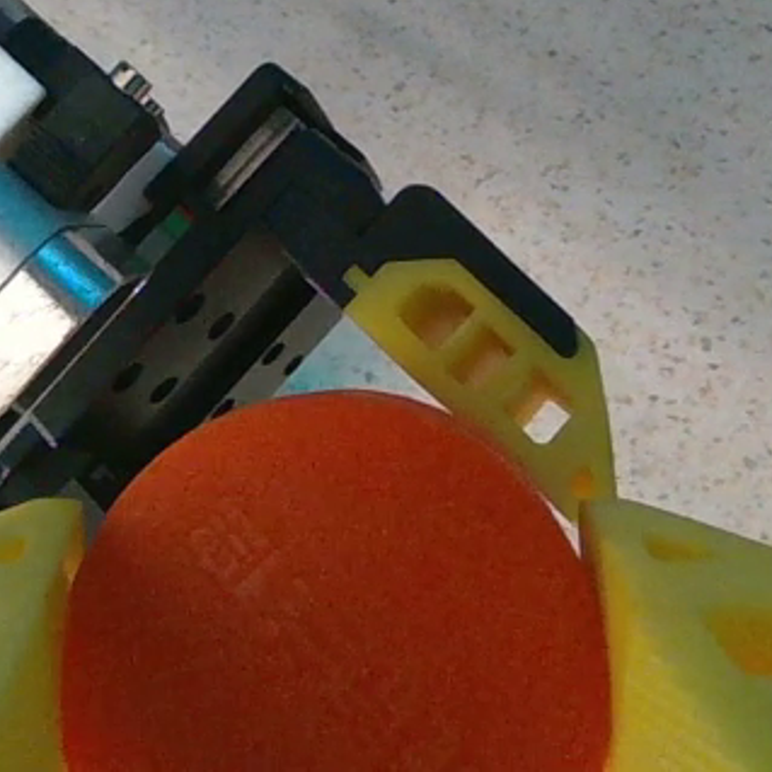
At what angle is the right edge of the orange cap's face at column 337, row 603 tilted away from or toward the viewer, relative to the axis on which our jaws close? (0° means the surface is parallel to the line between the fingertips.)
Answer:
toward the viewer by 2 deg
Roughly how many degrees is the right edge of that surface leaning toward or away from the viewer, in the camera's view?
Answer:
toward the viewer by 2 deg
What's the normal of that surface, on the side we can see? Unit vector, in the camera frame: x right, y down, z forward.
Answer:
x=0.01, y=-0.18, z=-0.98
